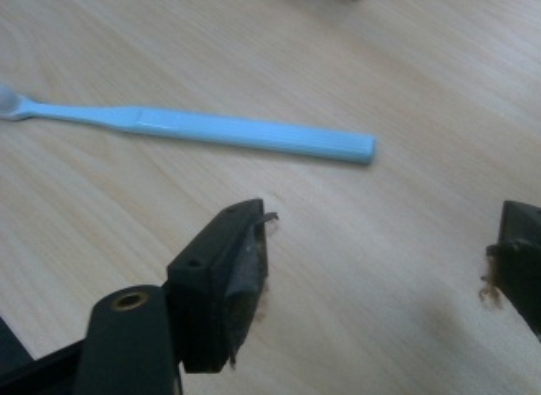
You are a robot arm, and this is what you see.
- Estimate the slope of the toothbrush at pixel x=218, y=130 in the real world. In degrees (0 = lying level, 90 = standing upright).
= 1°
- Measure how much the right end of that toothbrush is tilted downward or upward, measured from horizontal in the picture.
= 7° downward
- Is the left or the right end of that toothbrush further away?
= the left end
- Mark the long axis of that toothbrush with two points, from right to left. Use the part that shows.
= x=374, y=149 and x=0, y=104
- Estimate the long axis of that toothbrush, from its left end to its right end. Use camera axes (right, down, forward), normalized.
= x=0.95, y=0.13, z=-0.27
